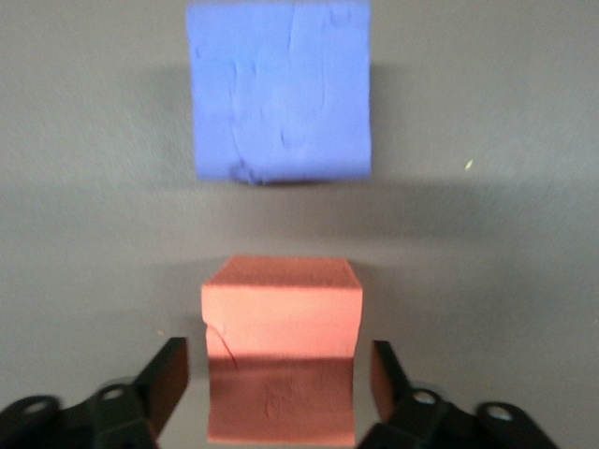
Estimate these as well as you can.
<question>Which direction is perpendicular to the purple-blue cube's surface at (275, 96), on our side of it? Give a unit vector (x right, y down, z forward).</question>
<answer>[0.02, 0.14, -0.99]</answer>
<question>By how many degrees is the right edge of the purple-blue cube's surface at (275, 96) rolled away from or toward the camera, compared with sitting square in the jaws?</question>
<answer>2° away</answer>
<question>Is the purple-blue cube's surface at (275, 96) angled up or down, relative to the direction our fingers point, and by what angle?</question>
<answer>4° down</answer>
